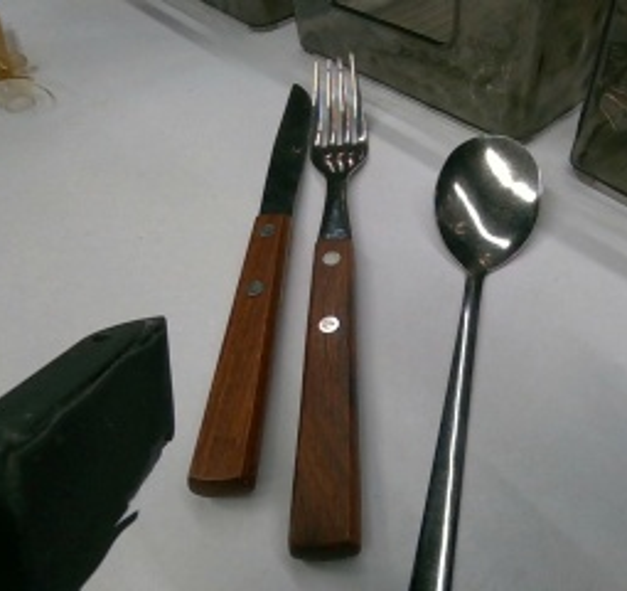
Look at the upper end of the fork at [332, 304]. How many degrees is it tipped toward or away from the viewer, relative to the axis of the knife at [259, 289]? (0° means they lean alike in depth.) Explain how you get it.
Ends: upper [342, 54]; lower [322, 557]
Axis, lower to upper (right, down, forward): [0.05, -0.73, 0.68]
Other ends: upper [301, 87]; lower [216, 496]
Other axis, lower to upper: [0.08, -0.73, 0.68]
Result: 0°

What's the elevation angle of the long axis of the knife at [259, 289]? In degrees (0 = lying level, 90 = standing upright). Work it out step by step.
Ends: upper [301, 87]; lower [216, 496]
Axis, lower to upper (right, down, forward): [0.08, -0.73, 0.68]
Up: [-0.17, -0.64, -0.75]
Result: 3°

